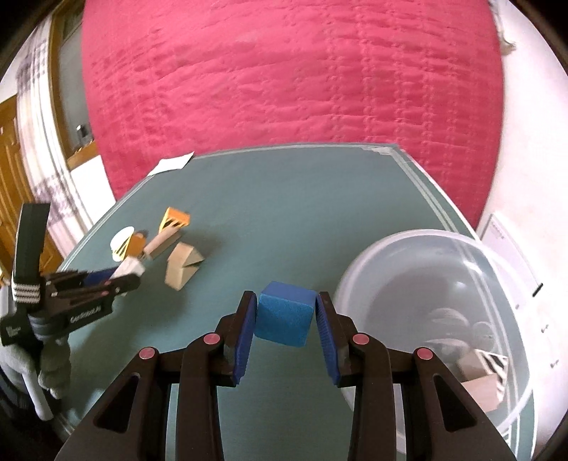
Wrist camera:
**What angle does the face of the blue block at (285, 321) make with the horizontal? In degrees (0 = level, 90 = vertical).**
54°.

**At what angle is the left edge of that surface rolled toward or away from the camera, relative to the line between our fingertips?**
9° away.

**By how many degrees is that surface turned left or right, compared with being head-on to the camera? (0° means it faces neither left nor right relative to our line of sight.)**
9° left.

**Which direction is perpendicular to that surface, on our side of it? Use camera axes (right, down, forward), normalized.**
[-0.15, 0.05, -0.99]

